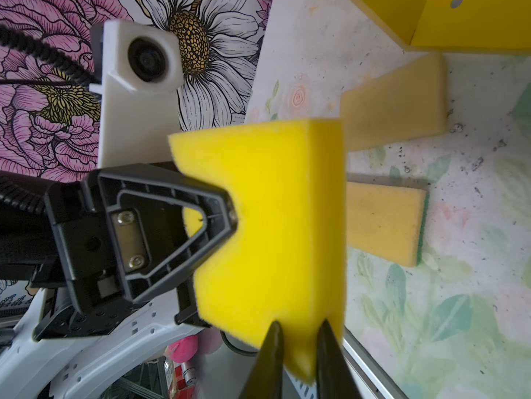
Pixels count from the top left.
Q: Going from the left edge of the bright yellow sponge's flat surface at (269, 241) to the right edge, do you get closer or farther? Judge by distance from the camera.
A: Closer.
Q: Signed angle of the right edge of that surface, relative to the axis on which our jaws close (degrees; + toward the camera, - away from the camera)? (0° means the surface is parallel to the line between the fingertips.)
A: 36
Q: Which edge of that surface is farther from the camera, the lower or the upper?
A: Lower.
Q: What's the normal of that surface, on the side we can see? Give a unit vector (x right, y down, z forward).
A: (-0.68, 0.20, -0.71)
